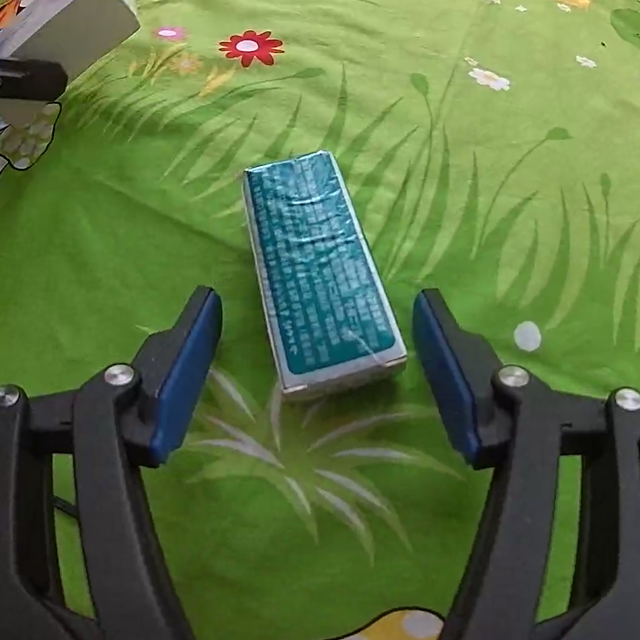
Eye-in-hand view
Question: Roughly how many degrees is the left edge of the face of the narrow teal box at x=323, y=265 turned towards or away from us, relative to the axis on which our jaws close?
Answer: 5 degrees away.

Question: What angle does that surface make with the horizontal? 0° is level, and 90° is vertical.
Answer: 2 degrees.

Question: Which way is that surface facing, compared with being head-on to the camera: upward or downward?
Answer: Up.

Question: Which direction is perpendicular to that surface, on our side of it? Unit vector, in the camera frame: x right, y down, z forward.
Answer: [-0.09, -0.29, -0.95]

